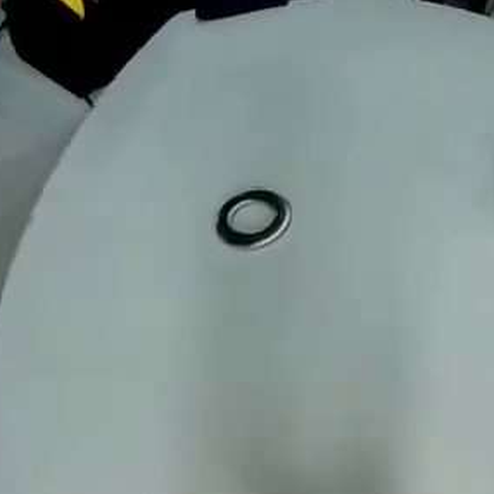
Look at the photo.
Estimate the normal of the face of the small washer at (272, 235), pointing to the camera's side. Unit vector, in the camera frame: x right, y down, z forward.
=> [-0.19, -0.57, -0.80]
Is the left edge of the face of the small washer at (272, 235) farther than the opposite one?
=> yep
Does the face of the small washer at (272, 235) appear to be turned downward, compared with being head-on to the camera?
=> nope
